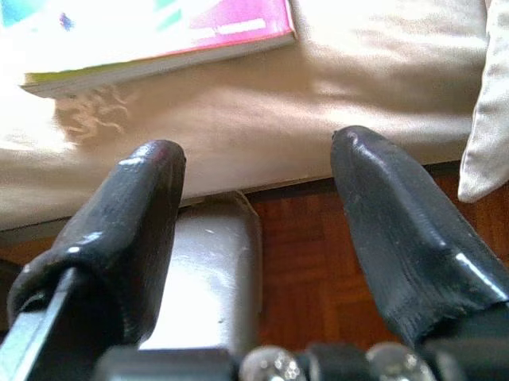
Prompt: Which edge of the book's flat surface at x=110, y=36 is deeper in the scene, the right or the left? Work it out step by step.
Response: Normal (right, down, forward): x=-0.10, y=0.07, z=-0.99
Result: The left edge.

